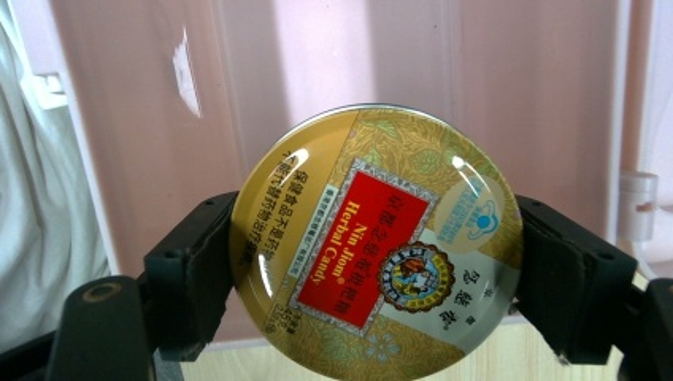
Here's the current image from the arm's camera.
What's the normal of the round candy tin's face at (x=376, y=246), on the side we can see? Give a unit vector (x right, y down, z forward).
x=-0.05, y=0.19, z=-0.98
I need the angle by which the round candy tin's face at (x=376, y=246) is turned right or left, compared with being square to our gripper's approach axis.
Left by 3 deg
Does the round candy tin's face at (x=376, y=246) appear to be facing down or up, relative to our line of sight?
Down
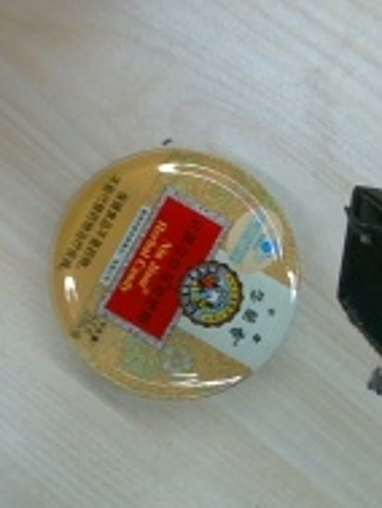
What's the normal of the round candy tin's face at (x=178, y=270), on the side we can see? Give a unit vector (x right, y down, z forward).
x=0.14, y=0.04, z=-0.99
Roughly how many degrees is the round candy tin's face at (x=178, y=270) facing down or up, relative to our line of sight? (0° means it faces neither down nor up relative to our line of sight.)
Down by 4 deg
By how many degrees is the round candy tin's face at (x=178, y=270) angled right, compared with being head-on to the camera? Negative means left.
7
